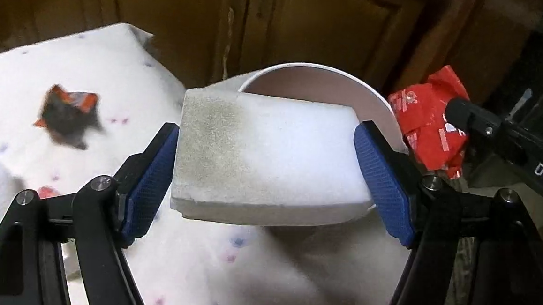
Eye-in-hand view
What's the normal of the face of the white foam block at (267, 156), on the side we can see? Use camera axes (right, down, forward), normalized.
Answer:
x=0.17, y=-0.44, z=-0.88
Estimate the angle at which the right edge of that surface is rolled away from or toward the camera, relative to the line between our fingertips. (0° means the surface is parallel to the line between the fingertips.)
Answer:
away by 8°
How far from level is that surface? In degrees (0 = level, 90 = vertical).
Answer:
5°
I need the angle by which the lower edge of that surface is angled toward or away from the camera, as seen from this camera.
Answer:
toward by 26°
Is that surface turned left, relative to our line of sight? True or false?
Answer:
false
